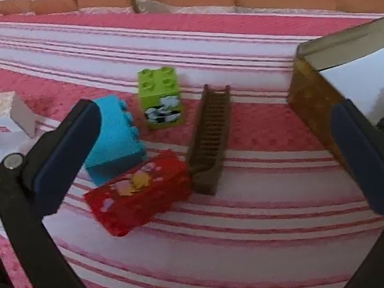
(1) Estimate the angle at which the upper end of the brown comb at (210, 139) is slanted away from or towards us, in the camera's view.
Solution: Away by 41°.
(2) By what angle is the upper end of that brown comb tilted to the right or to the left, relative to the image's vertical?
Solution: Right by 8°.
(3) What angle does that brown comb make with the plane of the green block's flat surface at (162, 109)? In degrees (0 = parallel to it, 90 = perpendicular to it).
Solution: 71°.
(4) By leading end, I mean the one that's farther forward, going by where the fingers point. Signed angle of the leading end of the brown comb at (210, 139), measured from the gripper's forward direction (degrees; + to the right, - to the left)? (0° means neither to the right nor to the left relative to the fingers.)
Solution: 6
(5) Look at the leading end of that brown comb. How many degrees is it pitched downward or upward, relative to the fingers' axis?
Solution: Up by 11°.
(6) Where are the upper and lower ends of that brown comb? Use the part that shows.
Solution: (217, 84) and (201, 194)
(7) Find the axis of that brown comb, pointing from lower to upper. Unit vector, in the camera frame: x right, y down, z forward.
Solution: (0.16, -0.78, 0.61)
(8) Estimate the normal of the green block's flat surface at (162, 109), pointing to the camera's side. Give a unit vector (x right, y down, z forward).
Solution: (0.18, 0.76, -0.63)
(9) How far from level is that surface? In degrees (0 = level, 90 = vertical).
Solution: 88°.
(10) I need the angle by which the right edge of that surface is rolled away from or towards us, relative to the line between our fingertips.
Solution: Away by 13°.
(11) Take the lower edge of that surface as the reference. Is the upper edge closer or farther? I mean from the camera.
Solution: Closer.
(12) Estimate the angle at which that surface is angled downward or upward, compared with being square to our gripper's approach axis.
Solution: Down by 10°.
